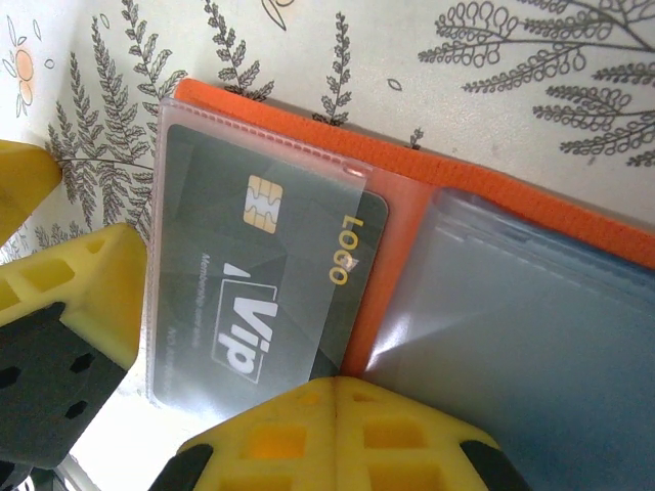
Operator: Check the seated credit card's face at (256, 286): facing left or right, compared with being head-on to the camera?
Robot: left
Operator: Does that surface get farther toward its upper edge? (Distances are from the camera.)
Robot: no
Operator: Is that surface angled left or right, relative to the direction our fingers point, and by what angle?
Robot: left by 24°
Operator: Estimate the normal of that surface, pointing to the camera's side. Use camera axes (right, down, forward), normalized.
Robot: (-0.41, 0.28, -0.87)
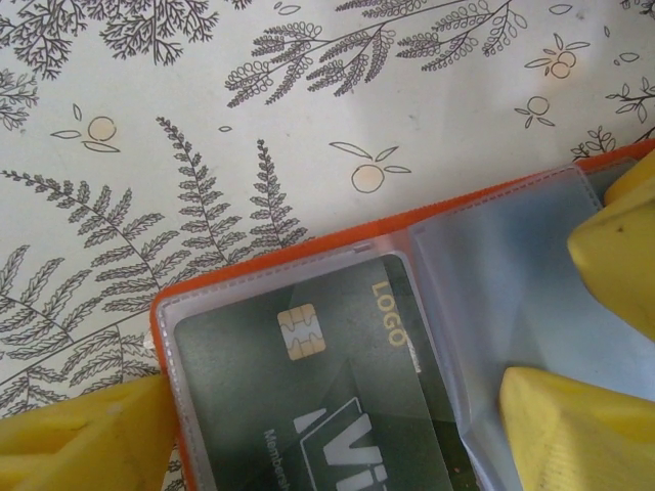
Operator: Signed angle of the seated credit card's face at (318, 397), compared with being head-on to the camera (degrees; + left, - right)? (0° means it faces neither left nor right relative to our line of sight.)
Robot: -1
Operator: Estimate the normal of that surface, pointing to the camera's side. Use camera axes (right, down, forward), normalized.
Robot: (0.04, -0.12, -0.99)
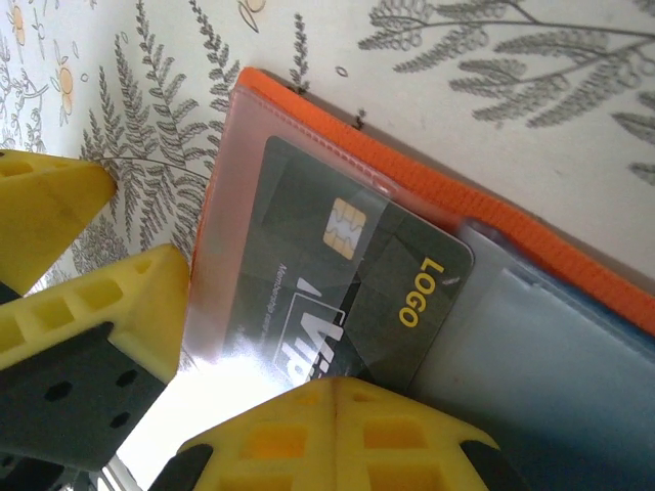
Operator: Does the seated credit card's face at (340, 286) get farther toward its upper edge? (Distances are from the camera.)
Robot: no
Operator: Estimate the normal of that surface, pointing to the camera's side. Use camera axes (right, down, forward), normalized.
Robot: (-0.63, 0.20, -0.75)
